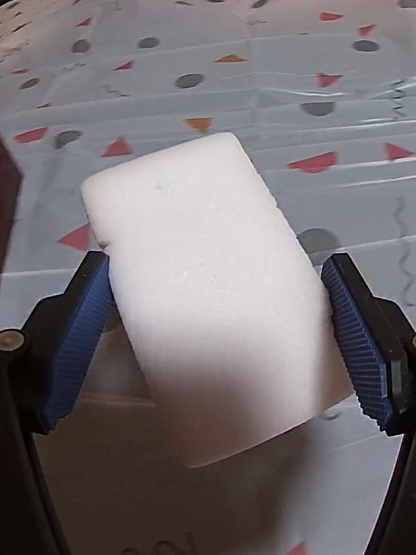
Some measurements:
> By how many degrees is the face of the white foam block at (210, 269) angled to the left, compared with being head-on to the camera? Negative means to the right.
0
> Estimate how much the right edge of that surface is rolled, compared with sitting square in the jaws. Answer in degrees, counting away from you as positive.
0
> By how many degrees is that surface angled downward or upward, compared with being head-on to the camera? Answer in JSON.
{"direction": "up", "degrees": 22}
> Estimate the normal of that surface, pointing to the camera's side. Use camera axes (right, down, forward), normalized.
(-0.01, -0.36, -0.93)
